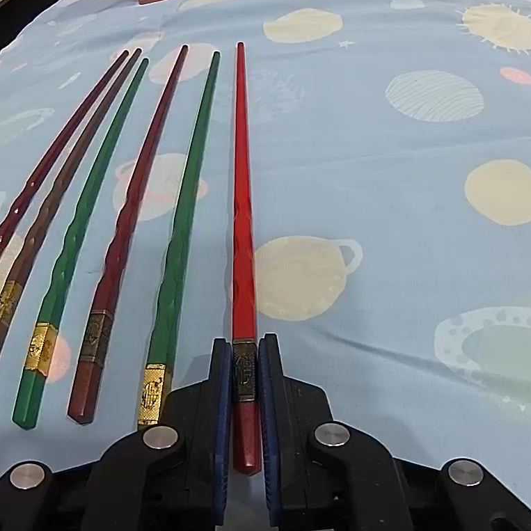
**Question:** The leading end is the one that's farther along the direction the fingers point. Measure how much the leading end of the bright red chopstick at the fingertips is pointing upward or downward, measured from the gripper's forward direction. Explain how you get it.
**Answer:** Ends: upper x=240, y=42; lower x=247, y=474
Axis, lower to upper (right, down, forward): [-0.05, -0.79, 0.61]
Fingers: [-0.04, -0.30, 0.95]
Result: Upward by 35 degrees.

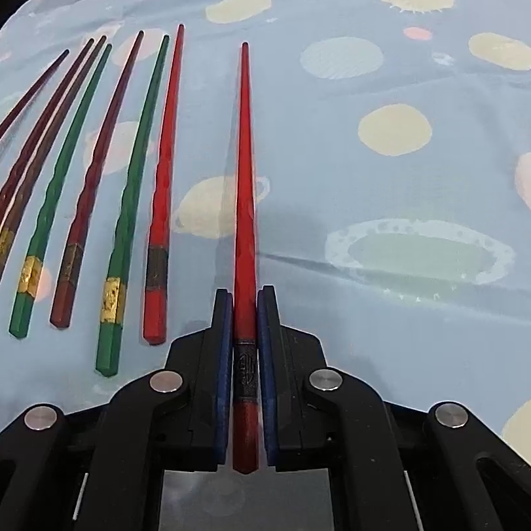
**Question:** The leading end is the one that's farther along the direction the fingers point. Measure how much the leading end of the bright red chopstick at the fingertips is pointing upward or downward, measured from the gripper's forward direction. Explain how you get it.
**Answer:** Ends: upper x=244, y=42; lower x=246, y=474
Axis, lower to upper (right, down, forward): [-0.04, -0.77, 0.64]
Fingers: [-0.04, -0.40, 0.91]
Result: Upward by 26 degrees.

